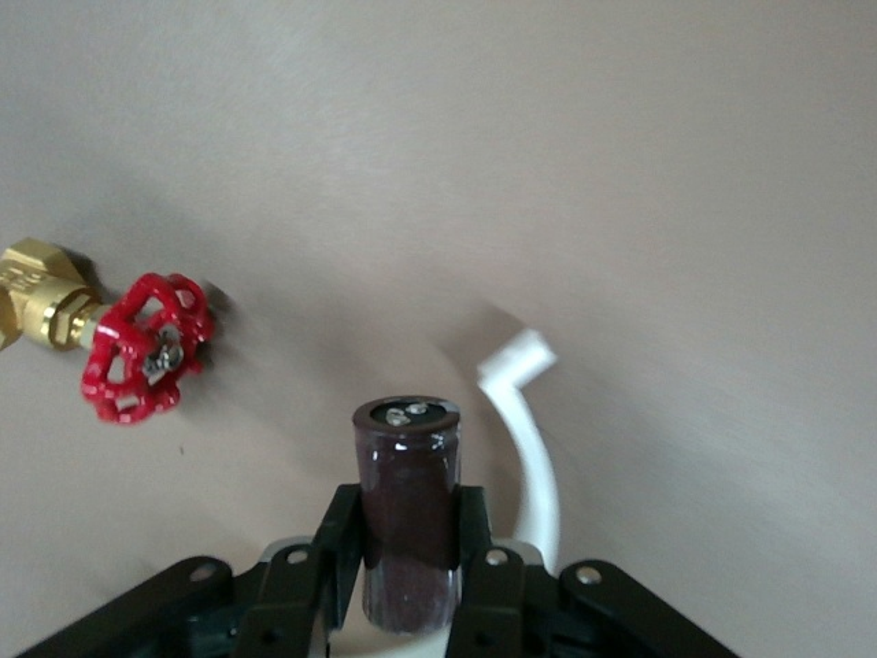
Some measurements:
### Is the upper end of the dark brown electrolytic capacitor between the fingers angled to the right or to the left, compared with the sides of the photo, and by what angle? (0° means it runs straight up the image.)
to the left by 4°

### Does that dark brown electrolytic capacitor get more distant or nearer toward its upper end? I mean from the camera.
nearer

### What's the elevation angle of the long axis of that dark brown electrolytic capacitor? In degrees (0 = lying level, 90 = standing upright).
1°

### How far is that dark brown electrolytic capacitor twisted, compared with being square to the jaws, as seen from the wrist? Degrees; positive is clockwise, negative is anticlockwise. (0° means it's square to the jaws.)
-2

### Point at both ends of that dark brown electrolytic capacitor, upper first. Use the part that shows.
(402,396) and (418,634)

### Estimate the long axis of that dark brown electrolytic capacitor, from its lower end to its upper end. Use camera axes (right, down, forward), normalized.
(-0.05, -0.99, -0.14)

